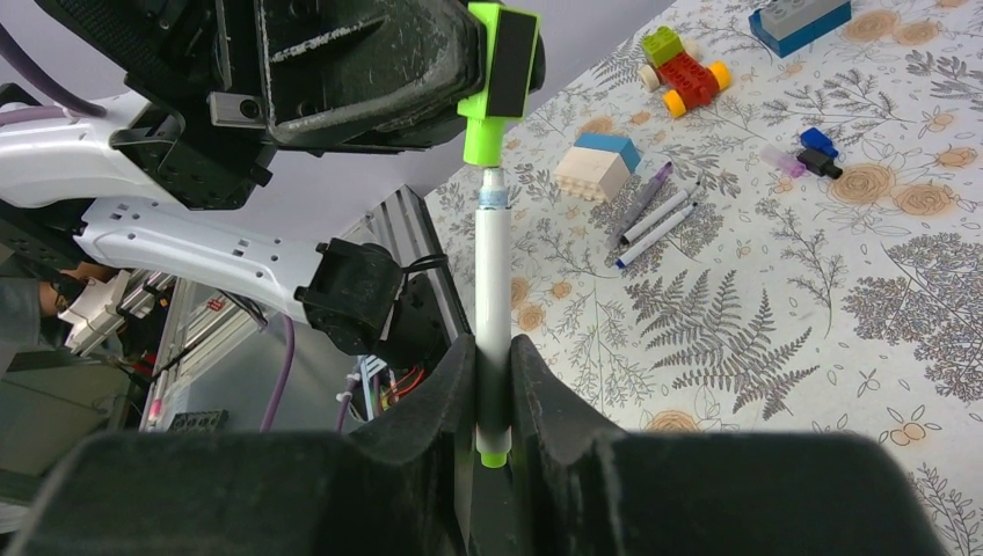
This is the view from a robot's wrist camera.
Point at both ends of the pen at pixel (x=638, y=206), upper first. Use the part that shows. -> (x=672, y=162) and (x=607, y=248)
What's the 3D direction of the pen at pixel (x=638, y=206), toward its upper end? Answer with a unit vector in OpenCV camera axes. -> x=0.61, y=-0.78, z=0.12
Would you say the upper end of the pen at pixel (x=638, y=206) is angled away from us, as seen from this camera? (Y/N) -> Y
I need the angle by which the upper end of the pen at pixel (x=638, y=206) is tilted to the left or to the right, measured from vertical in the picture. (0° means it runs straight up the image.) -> 37° right
